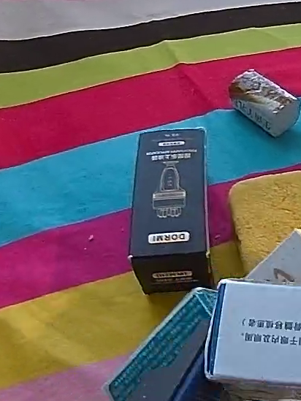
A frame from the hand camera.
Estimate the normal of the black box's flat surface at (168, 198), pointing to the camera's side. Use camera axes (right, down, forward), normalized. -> (-0.16, -0.60, -0.78)
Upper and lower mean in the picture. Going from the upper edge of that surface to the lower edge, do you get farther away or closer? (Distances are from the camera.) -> closer
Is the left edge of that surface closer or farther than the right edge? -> farther
